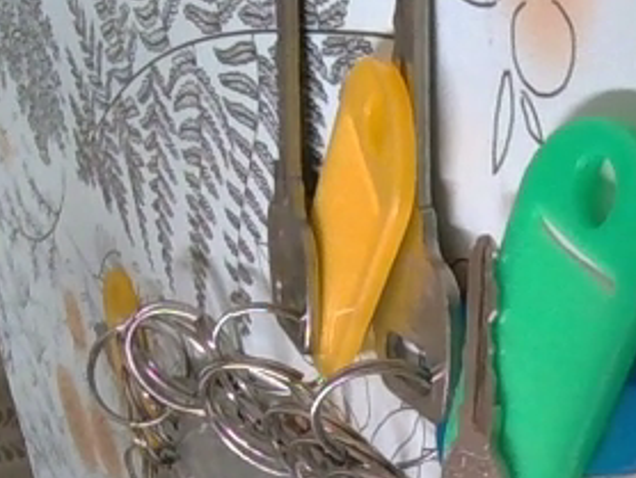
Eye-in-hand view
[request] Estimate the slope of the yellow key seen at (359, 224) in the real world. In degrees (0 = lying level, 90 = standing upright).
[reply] 4 degrees
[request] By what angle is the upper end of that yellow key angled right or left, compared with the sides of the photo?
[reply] 10 degrees right
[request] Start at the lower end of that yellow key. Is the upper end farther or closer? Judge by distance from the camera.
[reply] Closer
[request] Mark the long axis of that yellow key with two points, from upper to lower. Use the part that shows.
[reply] (388, 62) and (332, 375)
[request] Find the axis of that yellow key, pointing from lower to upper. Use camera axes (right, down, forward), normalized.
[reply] (0.16, -0.87, -0.47)
